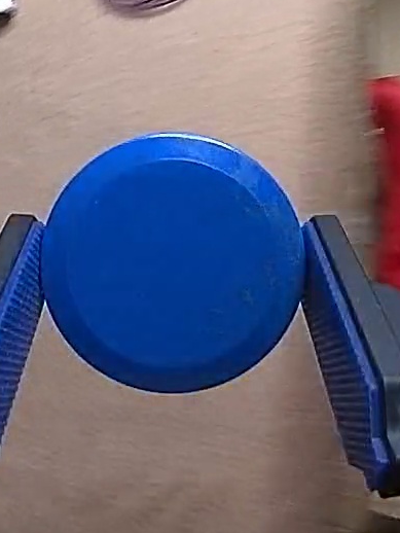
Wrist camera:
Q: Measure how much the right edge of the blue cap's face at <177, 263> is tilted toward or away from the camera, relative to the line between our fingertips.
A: toward by 6 deg
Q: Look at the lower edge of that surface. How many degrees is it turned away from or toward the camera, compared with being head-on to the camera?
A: away by 7 deg
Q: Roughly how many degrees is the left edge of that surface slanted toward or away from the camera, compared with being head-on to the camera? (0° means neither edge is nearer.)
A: away by 6 deg
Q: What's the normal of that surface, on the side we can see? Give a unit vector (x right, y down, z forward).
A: [-0.06, 0.12, -0.99]
